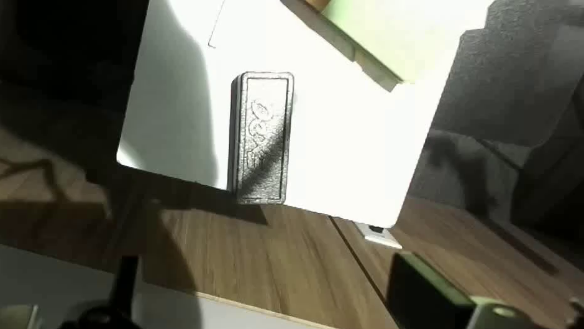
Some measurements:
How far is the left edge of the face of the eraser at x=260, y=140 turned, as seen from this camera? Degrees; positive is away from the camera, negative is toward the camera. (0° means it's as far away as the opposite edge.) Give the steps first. Normal (right, down, forward): [0.19, 0.10, -0.98]
Result: -7
